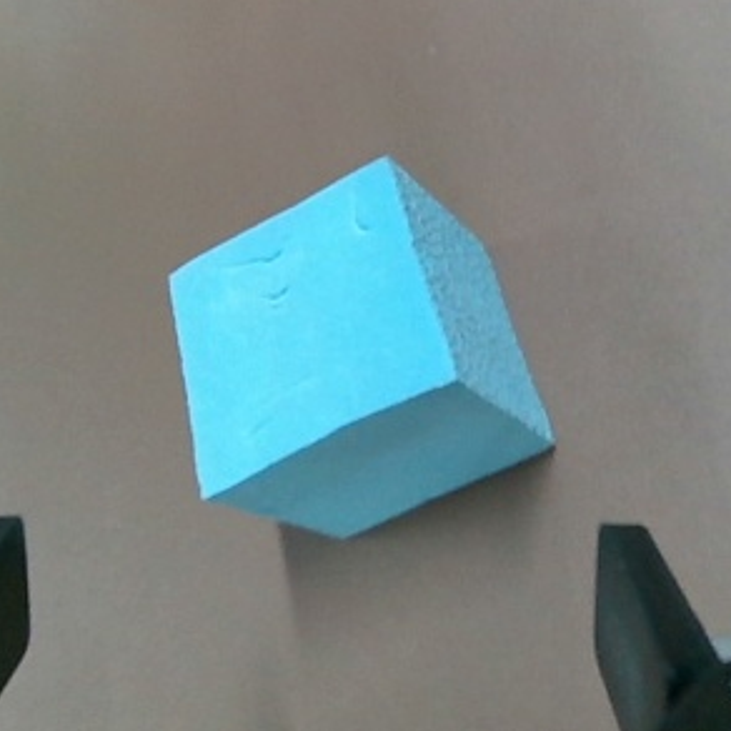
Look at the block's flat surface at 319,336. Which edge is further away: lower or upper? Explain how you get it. Normal (right, down, forward): (-0.46, -0.26, -0.85)
Result: upper
